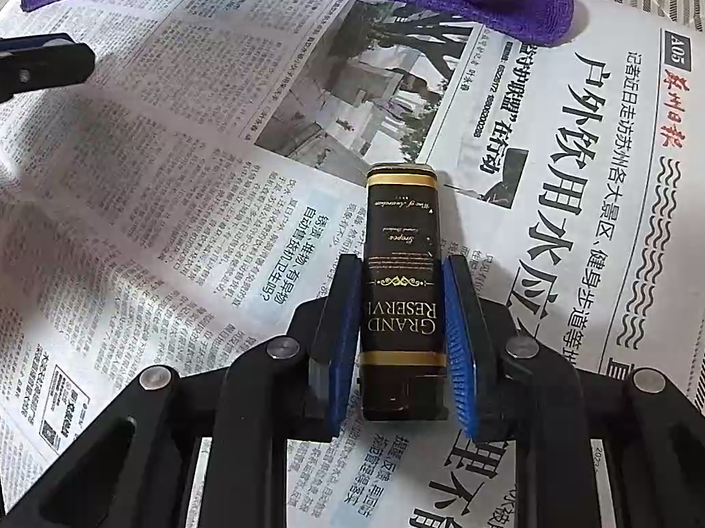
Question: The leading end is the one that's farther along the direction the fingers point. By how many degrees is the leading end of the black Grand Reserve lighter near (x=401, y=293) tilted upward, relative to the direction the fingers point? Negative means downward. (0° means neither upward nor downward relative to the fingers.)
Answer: 44

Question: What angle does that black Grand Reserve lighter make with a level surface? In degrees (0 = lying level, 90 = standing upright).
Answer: 3°

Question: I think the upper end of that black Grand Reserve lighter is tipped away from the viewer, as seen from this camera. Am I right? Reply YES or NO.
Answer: YES

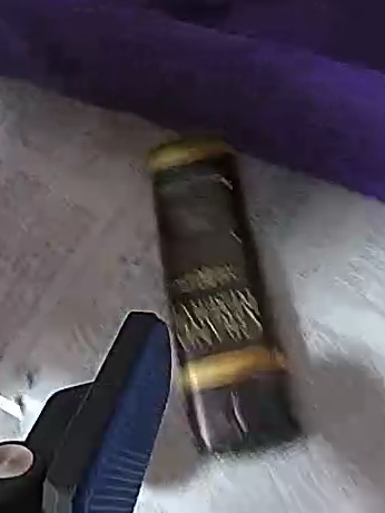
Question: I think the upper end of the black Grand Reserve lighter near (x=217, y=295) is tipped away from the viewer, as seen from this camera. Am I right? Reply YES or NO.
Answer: YES

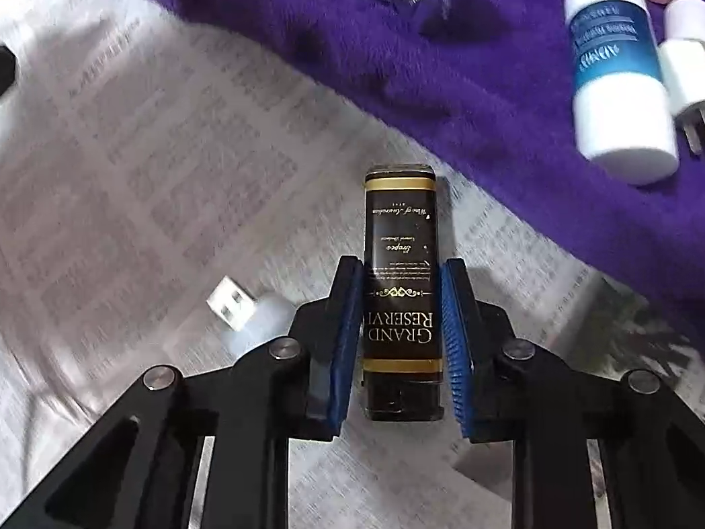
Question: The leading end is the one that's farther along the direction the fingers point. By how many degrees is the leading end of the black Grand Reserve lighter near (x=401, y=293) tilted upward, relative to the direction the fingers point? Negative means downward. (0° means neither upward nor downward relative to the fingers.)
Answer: 52

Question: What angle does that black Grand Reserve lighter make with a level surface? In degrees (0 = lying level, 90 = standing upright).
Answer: 4°

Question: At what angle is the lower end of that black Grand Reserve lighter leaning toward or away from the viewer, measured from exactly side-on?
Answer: 6° toward the viewer

